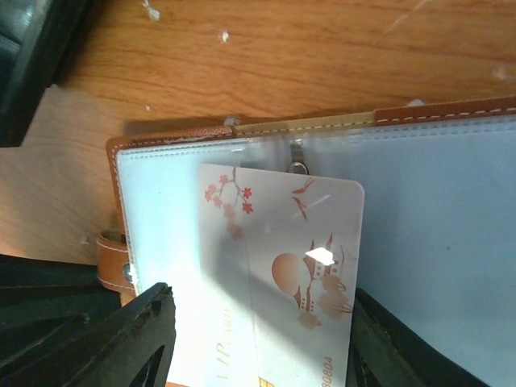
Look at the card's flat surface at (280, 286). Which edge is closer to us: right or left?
Right
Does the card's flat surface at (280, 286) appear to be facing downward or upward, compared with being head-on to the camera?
Down
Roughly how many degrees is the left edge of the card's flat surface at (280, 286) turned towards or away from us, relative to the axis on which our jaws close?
Away by 29°
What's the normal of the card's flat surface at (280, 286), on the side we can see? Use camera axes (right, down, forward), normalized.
(-0.49, 0.16, -0.85)
